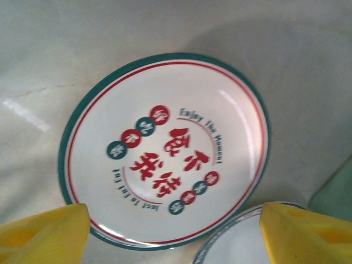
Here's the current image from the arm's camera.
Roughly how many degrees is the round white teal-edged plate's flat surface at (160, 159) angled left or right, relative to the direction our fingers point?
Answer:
16 deg right.
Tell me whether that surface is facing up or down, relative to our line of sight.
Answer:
Down.
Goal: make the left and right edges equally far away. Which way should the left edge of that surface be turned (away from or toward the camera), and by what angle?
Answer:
Turn it 15 deg away from the camera.
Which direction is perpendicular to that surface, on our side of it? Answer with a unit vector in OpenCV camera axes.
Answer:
(0.30, 0.34, -0.89)
